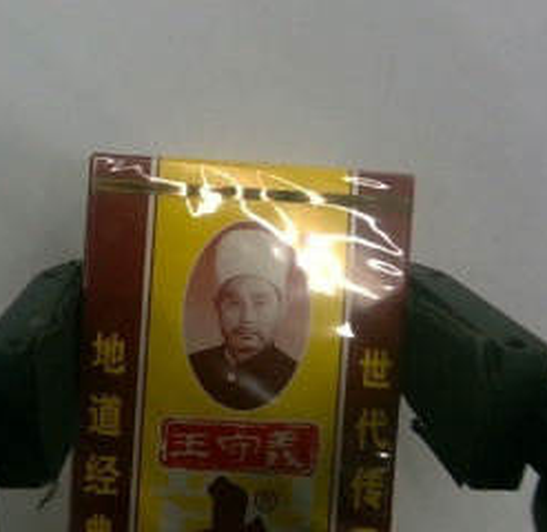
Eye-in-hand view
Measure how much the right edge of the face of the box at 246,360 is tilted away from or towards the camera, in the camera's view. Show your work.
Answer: Normal (right, down, forward): (0.15, 0.05, -0.99)
Result: 6° away
